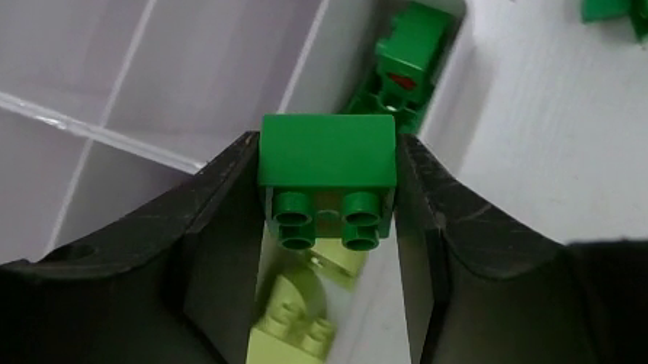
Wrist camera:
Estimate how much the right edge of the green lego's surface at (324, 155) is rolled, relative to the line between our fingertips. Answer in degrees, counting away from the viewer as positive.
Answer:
1
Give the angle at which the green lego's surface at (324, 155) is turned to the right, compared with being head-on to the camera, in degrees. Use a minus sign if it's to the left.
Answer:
-2
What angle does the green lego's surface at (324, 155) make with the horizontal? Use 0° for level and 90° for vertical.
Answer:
31 degrees
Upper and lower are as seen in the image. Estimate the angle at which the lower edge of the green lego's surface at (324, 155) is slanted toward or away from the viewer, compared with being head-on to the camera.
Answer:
toward by 27 degrees
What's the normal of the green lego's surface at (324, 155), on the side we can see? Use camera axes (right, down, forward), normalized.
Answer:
[-0.03, -0.41, -0.91]
